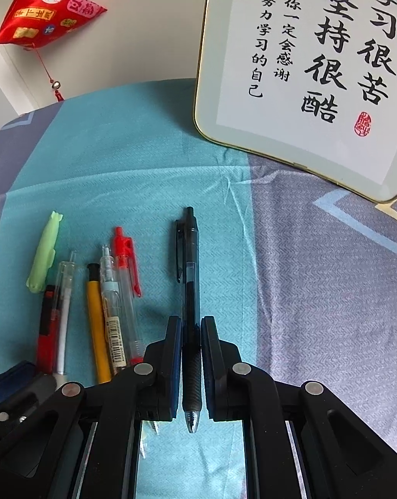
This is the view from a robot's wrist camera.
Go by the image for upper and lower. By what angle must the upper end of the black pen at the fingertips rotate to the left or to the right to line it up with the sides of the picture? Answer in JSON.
{"turn": "right", "degrees": 2}
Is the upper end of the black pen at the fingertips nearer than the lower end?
Nope
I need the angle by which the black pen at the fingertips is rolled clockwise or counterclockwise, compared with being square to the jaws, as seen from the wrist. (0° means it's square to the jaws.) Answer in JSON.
{"direction": "CCW", "degrees": 3}
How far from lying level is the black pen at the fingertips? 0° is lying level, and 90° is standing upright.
8°
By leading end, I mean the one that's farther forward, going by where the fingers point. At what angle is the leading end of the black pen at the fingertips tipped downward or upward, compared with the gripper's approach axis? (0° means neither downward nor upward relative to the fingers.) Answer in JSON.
{"direction": "up", "degrees": 47}
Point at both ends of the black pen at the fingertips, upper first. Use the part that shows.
<185, 207> and <195, 432>
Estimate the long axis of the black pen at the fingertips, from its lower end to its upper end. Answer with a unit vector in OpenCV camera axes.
(-0.06, -0.86, 0.51)
